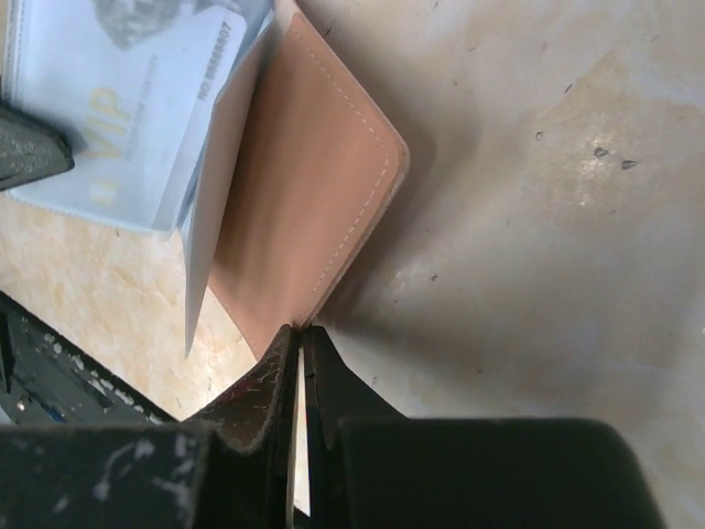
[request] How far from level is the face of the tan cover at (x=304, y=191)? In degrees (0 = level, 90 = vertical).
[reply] 8°
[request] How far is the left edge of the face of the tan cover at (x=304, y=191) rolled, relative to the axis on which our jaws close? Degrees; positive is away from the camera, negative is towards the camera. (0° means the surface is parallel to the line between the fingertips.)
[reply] 48
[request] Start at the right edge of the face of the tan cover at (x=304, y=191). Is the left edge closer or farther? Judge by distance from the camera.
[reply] farther
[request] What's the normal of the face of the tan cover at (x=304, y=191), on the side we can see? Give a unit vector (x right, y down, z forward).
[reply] x=-0.68, y=0.10, z=-0.73
